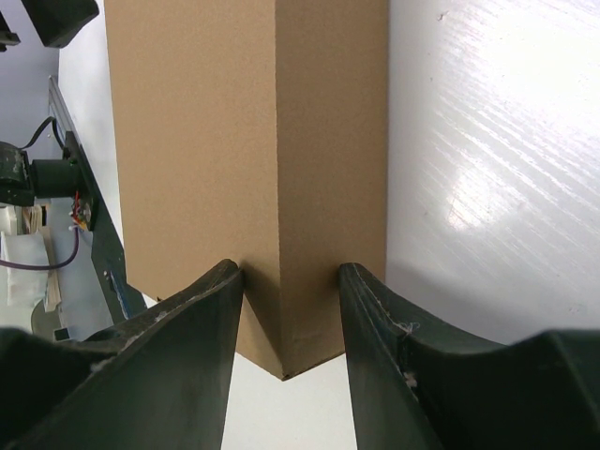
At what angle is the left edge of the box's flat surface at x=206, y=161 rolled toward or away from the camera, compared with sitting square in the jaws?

away from the camera by 48°

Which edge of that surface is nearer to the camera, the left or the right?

the right edge

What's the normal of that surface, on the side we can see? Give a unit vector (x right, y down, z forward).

x=-0.74, y=0.09, z=-0.67

